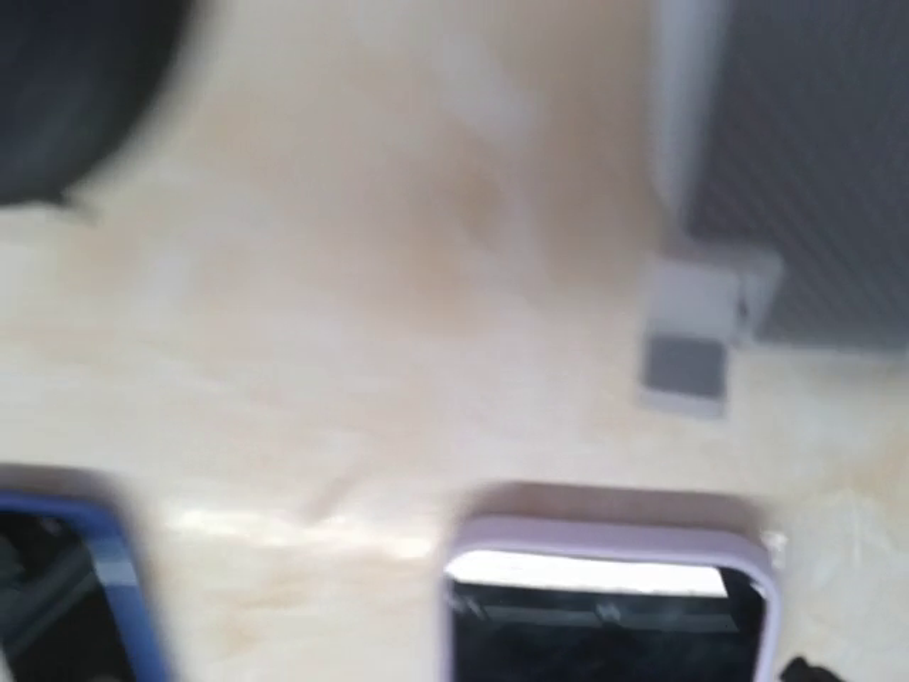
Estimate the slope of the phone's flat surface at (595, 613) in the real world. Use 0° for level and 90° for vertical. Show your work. Normal (right, down, forward): [-0.22, 0.19, -0.96]
Up: [-0.21, 0.27, -0.94]
Result: 5°.
